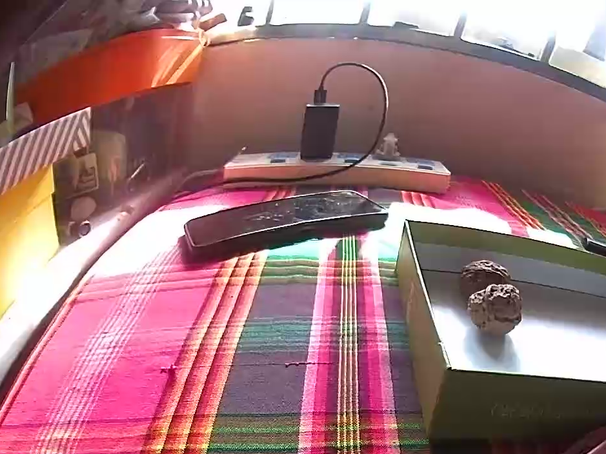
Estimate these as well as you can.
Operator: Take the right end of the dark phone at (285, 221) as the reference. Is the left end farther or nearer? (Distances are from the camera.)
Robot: nearer
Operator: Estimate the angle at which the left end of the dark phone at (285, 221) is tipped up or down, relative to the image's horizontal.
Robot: down by 12°
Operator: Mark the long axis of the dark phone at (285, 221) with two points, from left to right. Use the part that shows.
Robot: (186, 247) and (387, 206)
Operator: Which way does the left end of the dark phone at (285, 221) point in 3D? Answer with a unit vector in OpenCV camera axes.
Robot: [-0.92, 0.14, -0.38]
